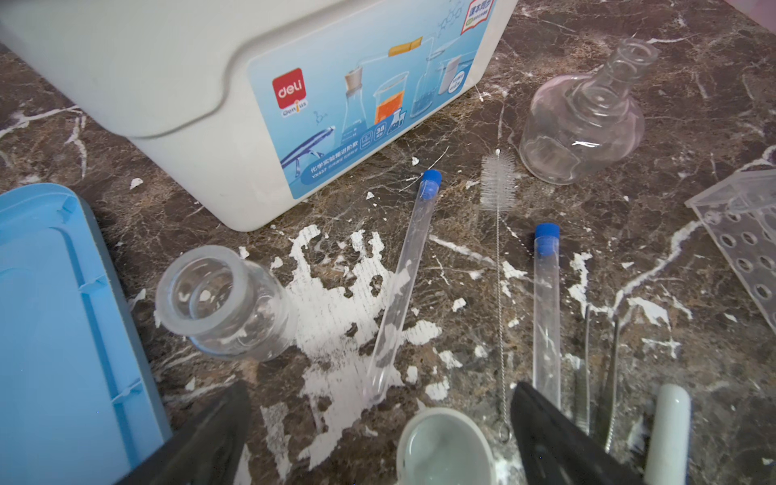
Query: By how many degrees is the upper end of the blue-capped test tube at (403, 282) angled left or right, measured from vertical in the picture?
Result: 15° right
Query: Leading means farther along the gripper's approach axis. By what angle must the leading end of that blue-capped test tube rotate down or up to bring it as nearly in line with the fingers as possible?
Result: Turn it 40° down
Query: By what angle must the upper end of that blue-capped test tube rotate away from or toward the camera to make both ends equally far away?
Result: Turn it 20° toward the camera
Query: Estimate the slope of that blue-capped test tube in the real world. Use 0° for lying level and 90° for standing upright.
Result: 2°
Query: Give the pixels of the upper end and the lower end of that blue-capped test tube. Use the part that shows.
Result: (434, 169) and (370, 405)
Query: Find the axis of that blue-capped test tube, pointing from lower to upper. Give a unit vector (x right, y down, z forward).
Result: x=0.29, y=-0.87, z=0.40
